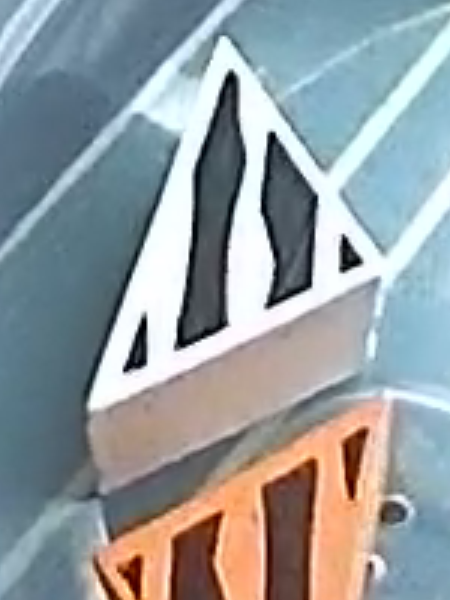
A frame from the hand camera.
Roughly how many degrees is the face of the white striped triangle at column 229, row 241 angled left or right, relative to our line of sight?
Right by 2°
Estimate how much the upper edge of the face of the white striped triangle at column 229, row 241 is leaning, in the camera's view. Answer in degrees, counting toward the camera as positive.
-30
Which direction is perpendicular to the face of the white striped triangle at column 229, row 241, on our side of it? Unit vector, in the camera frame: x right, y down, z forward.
(0.02, -0.47, -0.88)
